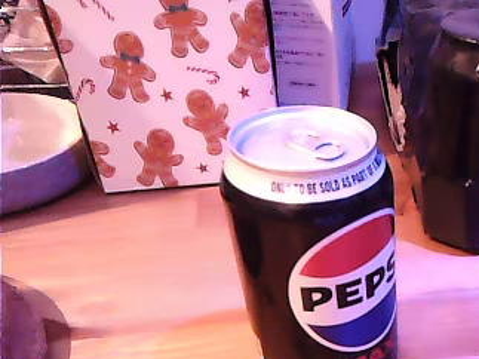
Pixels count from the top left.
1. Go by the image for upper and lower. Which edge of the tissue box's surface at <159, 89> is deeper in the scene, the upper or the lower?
lower
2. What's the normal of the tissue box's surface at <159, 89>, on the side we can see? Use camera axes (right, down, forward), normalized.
x=0.03, y=0.45, z=-0.89
